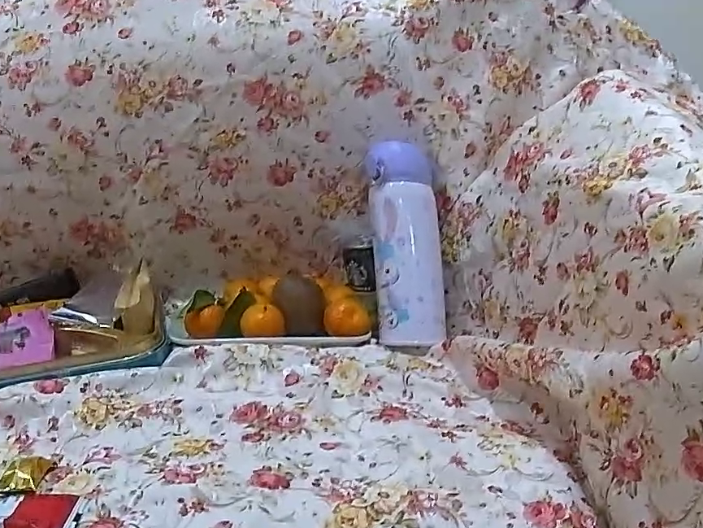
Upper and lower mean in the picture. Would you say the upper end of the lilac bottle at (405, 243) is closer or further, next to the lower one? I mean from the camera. further
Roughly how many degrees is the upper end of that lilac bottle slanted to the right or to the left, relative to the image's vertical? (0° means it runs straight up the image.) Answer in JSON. {"direction": "left", "degrees": 7}
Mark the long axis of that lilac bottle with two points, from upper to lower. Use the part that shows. (390, 141) and (414, 346)
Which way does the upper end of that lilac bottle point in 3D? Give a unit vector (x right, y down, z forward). x=-0.07, y=-0.99, z=0.11
